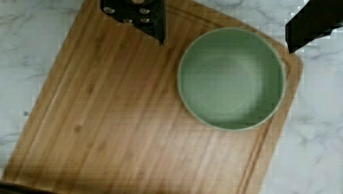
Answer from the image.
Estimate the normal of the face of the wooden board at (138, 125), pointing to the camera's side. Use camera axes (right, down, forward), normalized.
x=-0.03, y=-0.09, z=-1.00
